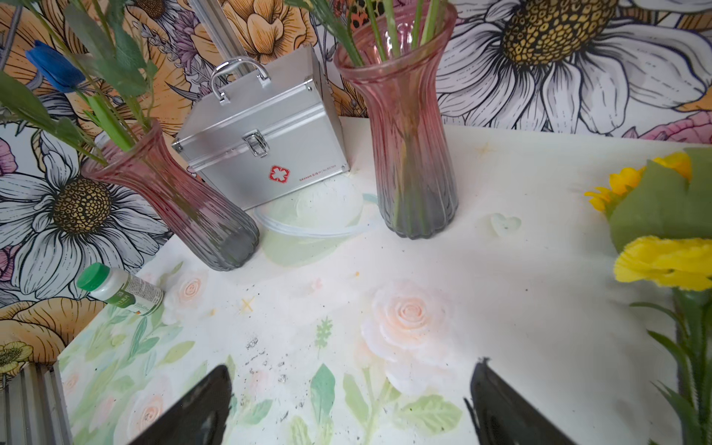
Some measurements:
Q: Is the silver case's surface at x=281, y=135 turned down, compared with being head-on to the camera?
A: yep
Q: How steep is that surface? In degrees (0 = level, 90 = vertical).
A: 90 deg
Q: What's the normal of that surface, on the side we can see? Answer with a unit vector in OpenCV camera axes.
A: x=0.15, y=0.74, z=-0.66
